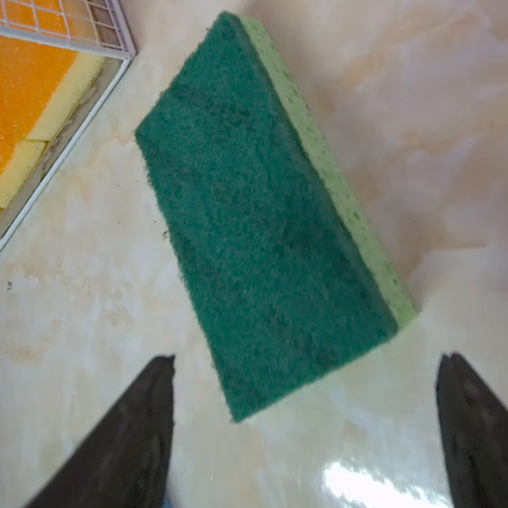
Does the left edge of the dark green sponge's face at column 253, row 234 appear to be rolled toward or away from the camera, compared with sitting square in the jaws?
away from the camera
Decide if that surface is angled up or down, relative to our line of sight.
down
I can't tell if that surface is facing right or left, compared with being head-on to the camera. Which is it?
left
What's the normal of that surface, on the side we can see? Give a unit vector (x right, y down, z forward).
[-0.67, 0.13, -0.73]
